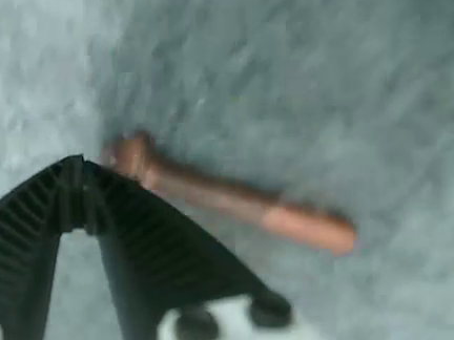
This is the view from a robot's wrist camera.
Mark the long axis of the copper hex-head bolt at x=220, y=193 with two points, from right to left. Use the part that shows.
x=354, y=246 and x=106, y=148
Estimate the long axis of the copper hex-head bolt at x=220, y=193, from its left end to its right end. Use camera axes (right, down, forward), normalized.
x=0.89, y=0.34, z=0.29
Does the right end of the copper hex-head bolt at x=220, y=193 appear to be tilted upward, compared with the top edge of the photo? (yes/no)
no
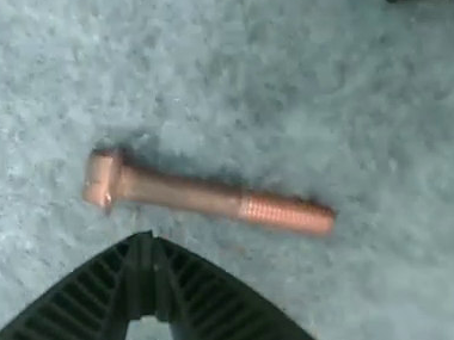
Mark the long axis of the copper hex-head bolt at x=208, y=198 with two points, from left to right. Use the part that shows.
x=85, y=176 and x=334, y=221
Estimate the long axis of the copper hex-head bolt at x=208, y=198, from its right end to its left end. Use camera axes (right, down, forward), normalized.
x=-0.96, y=-0.18, z=-0.21
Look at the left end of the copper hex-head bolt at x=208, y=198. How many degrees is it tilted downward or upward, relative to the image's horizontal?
10° up
